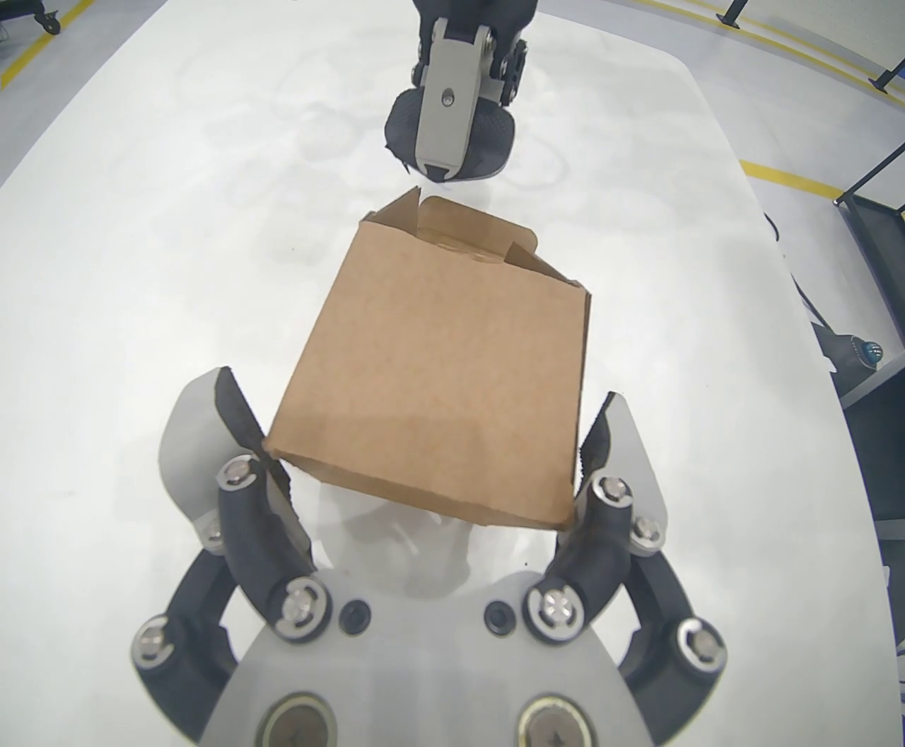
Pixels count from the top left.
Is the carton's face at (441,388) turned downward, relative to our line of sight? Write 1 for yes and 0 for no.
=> 0
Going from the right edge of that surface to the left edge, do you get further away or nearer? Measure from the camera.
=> Nearer.
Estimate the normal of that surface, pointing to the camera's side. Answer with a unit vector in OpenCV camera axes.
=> x=0.19, y=-0.37, z=-0.91
